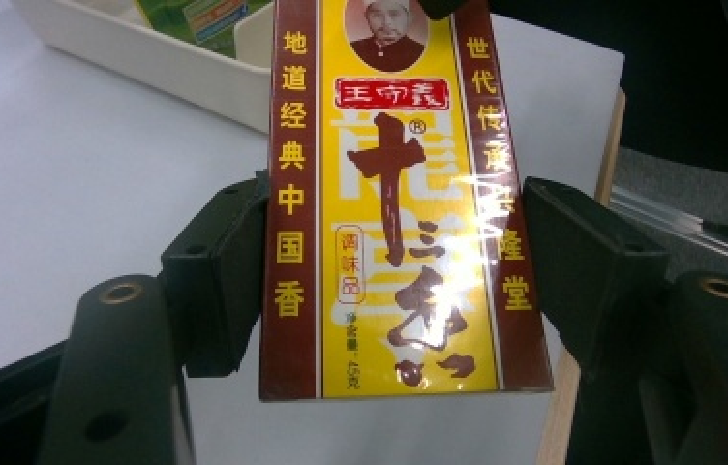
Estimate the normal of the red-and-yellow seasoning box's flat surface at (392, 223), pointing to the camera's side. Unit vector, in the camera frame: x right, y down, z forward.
(0.10, -0.32, -0.94)

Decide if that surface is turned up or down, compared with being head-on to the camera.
Up

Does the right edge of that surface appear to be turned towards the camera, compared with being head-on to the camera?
No

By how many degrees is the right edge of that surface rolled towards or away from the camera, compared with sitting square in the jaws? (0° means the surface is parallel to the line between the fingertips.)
6° away

